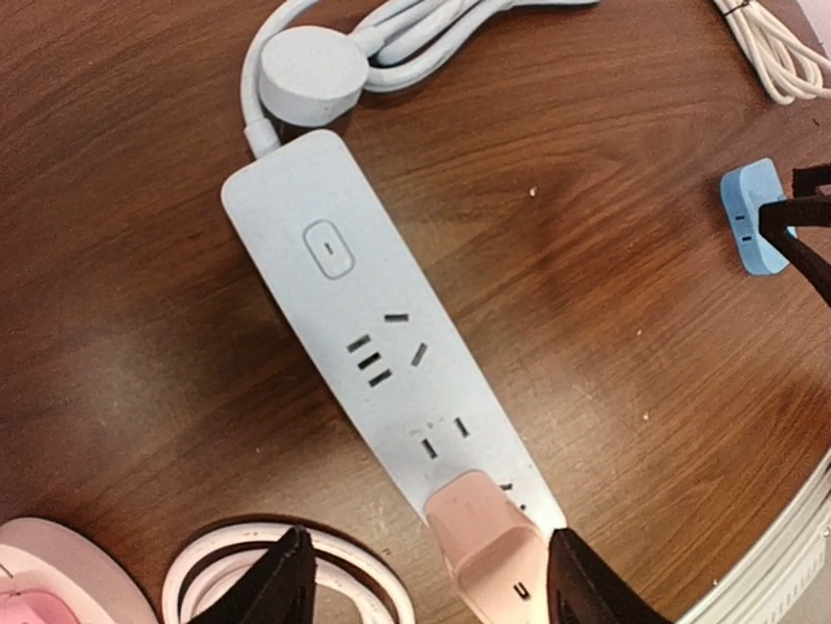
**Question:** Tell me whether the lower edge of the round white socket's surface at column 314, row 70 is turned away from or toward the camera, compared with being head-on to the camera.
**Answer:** toward

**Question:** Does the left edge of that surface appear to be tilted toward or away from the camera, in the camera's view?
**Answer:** toward

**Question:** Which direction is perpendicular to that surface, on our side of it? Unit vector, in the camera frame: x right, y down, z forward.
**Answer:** (0.34, -0.19, -0.92)

